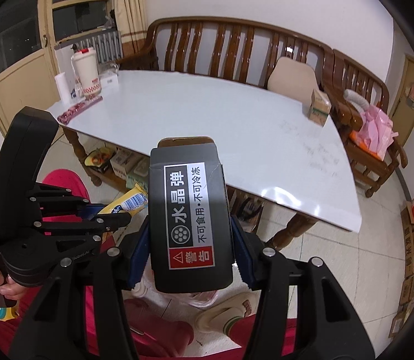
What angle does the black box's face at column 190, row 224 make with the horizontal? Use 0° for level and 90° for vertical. 18 degrees.
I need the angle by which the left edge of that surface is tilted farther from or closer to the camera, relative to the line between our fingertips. Farther from the camera by 1 degree.
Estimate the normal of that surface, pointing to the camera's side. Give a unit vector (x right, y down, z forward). x=0.07, y=-0.35, z=-0.93
